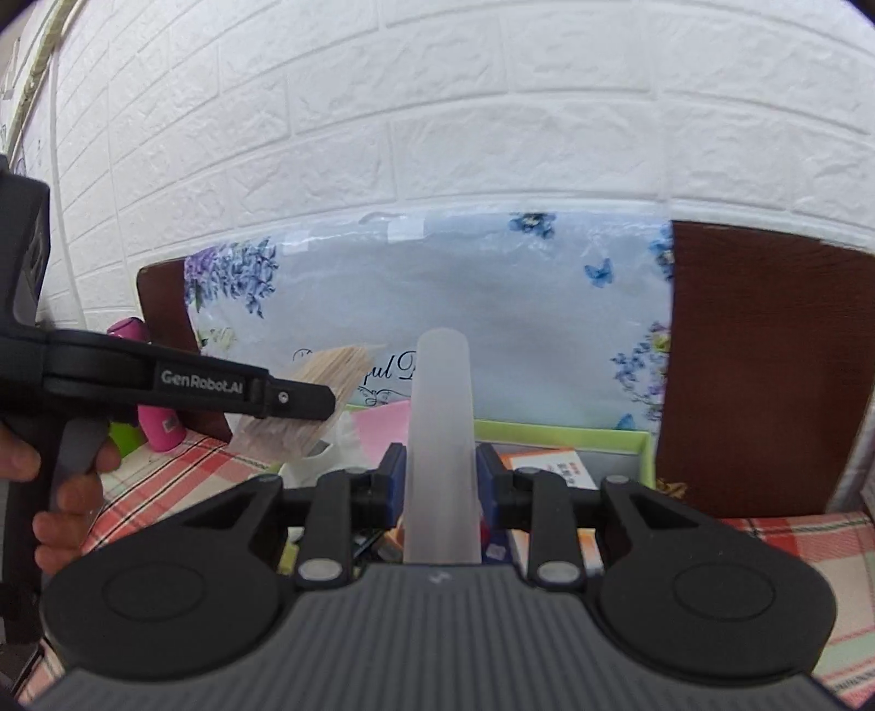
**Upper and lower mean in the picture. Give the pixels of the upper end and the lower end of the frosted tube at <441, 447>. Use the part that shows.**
<442, 328> and <439, 564>

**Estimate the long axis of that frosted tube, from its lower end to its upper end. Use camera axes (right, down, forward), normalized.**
x=0.01, y=-0.66, z=0.75

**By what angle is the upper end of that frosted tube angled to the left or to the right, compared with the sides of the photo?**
1 degree to the right.

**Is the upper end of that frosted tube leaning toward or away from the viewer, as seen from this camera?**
Away from the viewer.

